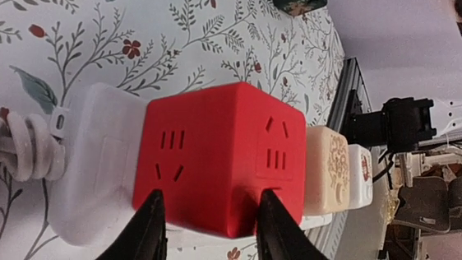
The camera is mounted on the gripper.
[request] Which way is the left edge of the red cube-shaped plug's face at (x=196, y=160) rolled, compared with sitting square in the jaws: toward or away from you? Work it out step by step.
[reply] Normal (right, down, forward): (-0.60, -0.20, -0.77)
Line between the fingertips: (1.00, -0.01, 0.07)
Result: Away
